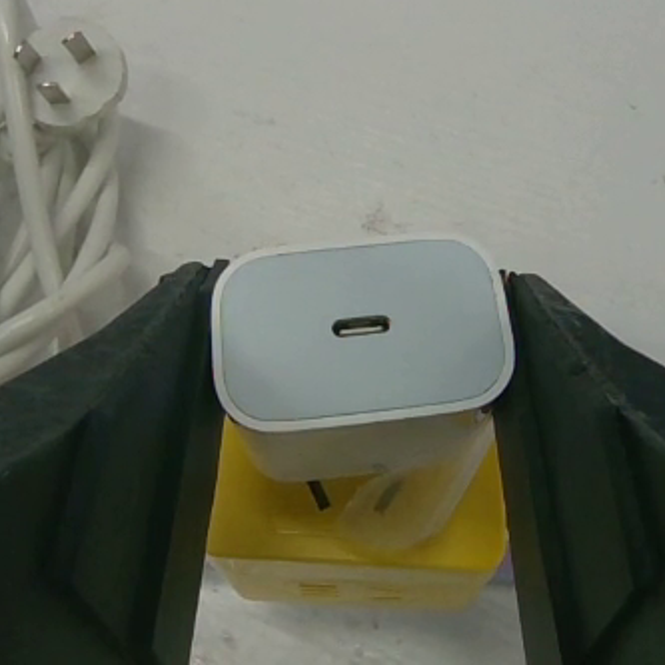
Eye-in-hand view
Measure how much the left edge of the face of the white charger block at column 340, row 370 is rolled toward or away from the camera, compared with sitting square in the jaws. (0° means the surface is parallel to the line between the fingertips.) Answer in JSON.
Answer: {"direction": "toward", "degrees": 1}
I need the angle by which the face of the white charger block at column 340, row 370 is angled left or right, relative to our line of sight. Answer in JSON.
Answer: {"direction": "left", "degrees": 1}
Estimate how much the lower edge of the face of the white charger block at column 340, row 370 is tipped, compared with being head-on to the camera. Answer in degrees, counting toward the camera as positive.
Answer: 11
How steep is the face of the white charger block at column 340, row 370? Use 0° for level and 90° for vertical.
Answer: 8°
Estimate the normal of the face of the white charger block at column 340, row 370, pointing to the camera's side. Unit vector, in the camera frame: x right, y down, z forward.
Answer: [-0.03, -0.22, -0.97]
